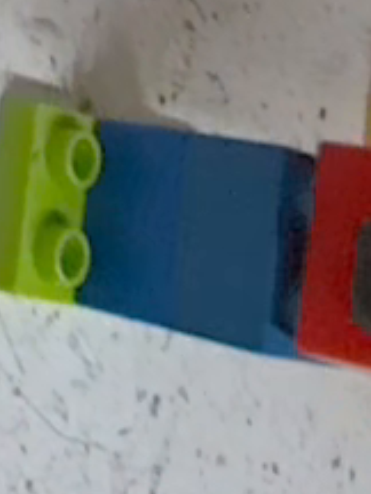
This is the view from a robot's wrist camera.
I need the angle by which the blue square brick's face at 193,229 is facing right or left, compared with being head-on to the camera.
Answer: Left by 29°
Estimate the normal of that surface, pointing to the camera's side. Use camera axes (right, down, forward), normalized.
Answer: x=-0.49, y=-0.02, z=-0.87
